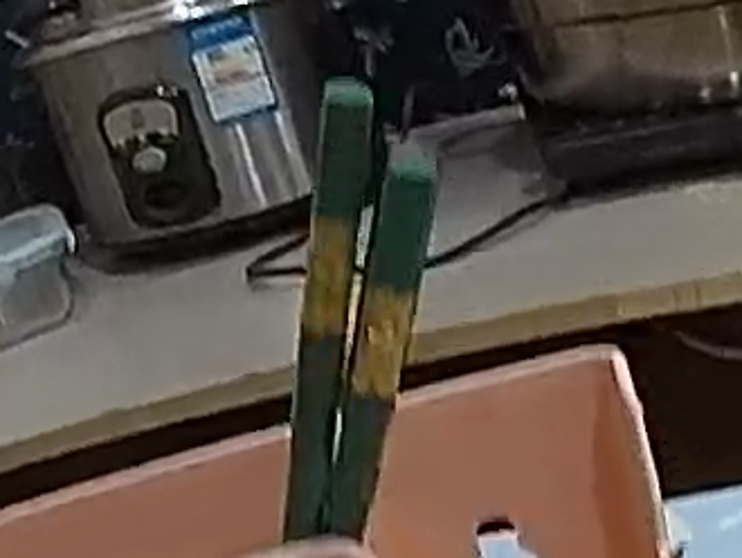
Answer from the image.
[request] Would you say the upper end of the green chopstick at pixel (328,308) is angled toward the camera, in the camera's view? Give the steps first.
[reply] Ends: upper (353,78); lower (301,540)
Axis, lower to upper (right, down, forward): x=0.12, y=-0.91, z=-0.40
Result: Yep.
